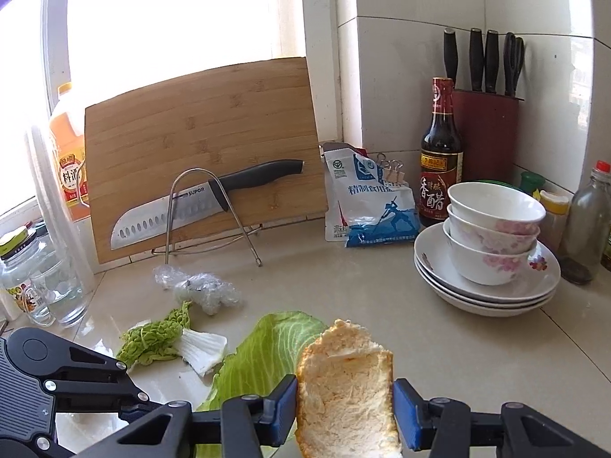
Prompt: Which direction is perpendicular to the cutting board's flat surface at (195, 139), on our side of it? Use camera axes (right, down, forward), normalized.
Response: [0.14, 0.01, -0.99]

